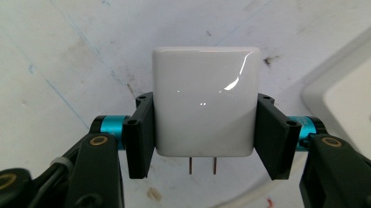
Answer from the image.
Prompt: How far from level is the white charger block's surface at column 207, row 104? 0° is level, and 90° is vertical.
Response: 6 degrees

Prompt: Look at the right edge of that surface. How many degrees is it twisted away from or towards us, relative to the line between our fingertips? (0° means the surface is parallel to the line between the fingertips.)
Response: 0 degrees

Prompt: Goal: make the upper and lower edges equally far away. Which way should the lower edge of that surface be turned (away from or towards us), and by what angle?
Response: turn it 12 degrees towards us

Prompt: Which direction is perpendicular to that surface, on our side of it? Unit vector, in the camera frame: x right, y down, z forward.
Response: (0.01, 0.20, -0.98)

